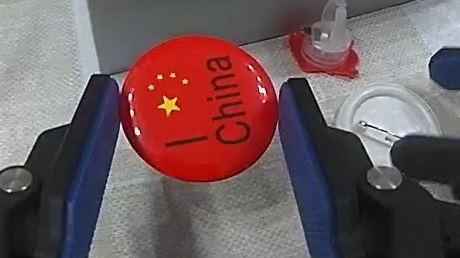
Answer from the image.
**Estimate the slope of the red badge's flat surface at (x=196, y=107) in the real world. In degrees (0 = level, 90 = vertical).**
7°

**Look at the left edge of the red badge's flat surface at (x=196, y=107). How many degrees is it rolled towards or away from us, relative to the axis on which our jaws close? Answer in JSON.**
{"direction": "towards", "degrees": 1}

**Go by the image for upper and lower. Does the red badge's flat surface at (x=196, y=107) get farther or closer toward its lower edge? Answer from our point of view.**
Closer

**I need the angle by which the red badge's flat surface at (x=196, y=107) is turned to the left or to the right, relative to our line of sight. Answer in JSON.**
{"direction": "right", "degrees": 2}

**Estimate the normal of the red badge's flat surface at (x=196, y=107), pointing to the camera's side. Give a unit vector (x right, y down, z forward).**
x=0.10, y=-0.35, z=-0.93

